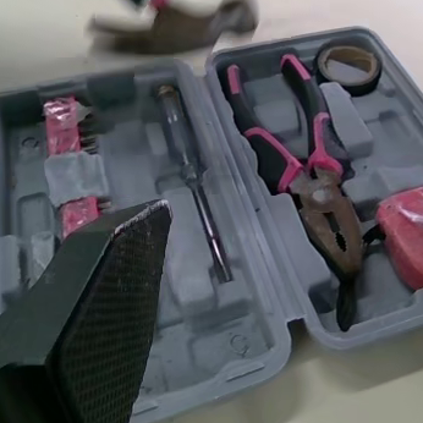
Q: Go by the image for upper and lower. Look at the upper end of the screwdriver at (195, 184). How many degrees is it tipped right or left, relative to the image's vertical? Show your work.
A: Ends: upper (164, 85); lower (227, 282)
Result: 18 degrees left
